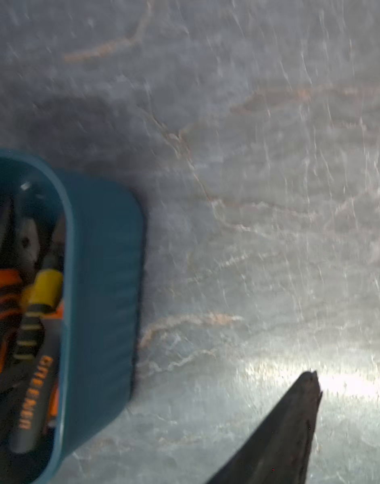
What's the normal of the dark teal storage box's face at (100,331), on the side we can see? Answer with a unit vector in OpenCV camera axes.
x=0.88, y=0.12, z=-0.46
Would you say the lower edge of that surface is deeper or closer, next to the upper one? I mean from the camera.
Deeper
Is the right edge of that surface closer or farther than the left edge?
Farther
